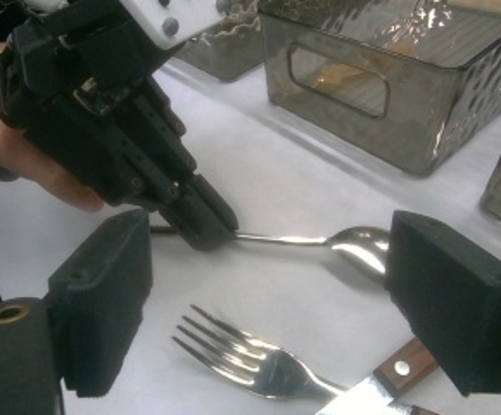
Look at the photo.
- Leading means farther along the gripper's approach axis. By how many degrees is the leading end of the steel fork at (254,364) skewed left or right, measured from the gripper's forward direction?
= 62° left
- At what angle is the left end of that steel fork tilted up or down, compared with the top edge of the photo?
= 24° up
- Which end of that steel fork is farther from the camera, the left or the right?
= The left end
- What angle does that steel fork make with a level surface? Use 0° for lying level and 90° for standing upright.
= 2°
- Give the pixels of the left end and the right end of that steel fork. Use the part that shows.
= (175,329) and (341,402)
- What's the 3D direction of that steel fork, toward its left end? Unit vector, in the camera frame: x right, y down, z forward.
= x=-0.90, y=-0.23, z=0.37
